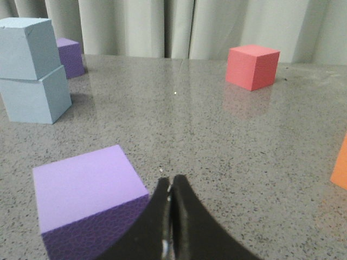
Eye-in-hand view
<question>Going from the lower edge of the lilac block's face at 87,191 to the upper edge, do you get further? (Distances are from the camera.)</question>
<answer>Yes</answer>
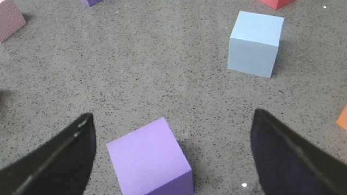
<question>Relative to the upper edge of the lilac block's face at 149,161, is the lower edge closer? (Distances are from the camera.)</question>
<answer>Yes</answer>
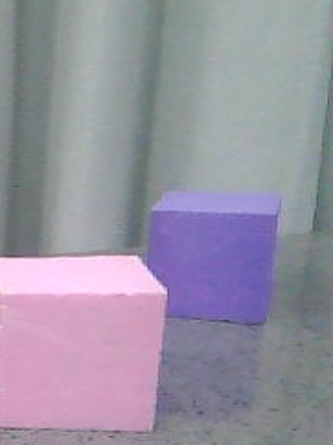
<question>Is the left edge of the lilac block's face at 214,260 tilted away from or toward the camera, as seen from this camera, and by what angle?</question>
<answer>7 degrees away</answer>
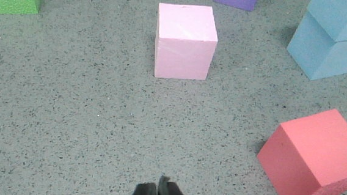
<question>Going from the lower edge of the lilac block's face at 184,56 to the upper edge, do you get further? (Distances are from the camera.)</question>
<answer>No</answer>
